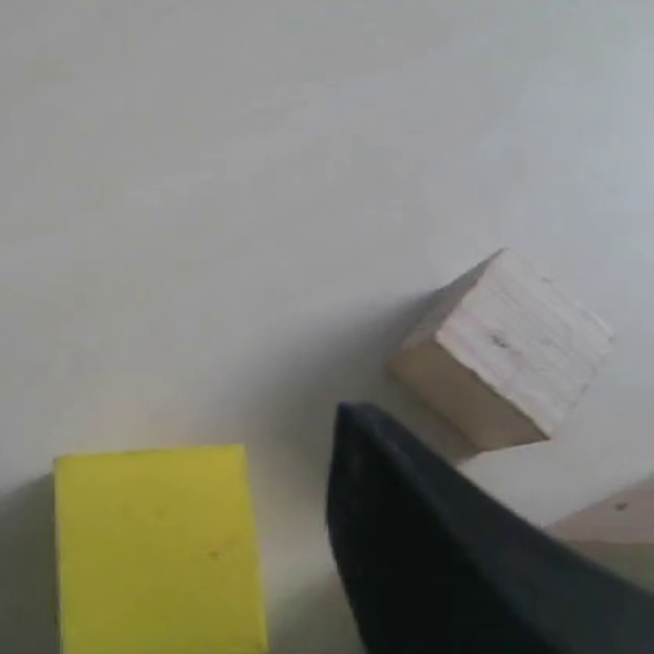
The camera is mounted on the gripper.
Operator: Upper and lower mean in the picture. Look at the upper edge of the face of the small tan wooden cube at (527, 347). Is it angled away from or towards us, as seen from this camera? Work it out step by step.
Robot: Normal (right, down, forward): [0.29, -0.25, -0.92]
Result: Away
